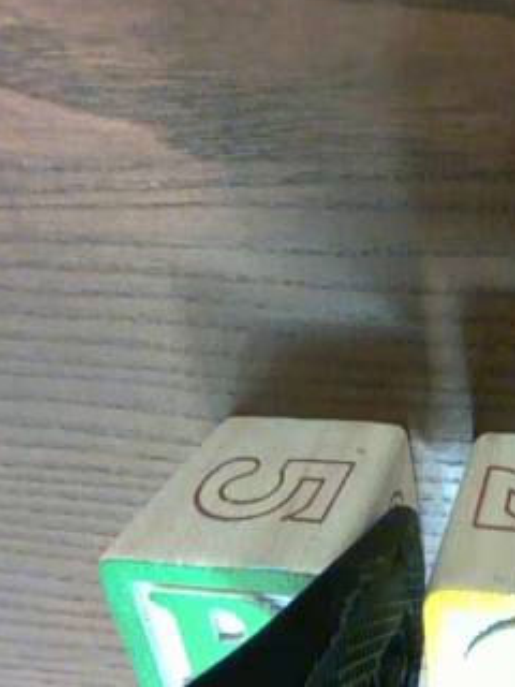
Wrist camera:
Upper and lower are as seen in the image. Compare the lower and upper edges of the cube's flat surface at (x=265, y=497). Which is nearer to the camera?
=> lower
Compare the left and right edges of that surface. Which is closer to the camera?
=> right
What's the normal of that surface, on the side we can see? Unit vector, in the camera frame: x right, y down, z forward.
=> [-0.17, -0.88, -0.45]
